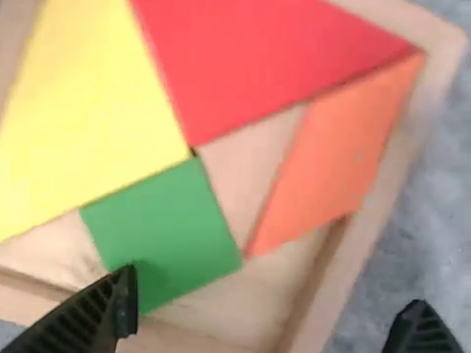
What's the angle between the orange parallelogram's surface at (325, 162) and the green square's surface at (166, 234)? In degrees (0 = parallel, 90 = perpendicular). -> 3°
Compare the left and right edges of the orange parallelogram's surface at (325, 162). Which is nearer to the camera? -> the left edge
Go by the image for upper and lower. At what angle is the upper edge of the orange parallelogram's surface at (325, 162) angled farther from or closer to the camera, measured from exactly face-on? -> closer to the camera by 3°
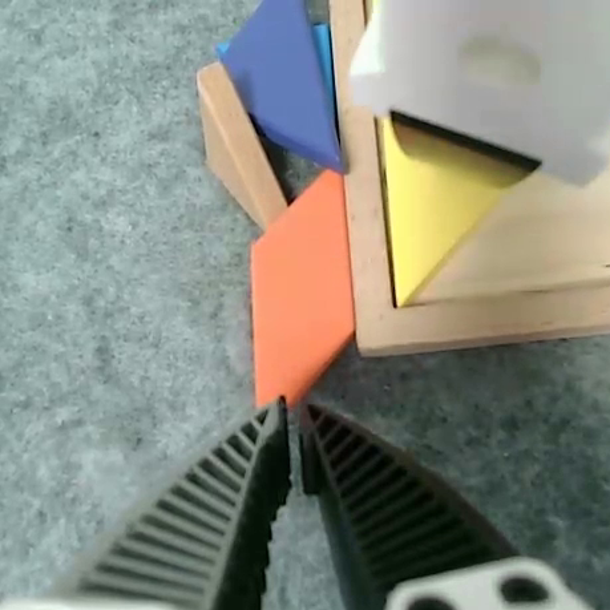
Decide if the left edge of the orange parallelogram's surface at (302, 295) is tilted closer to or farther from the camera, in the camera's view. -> farther from the camera
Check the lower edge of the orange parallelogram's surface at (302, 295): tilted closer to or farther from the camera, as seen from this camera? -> closer to the camera
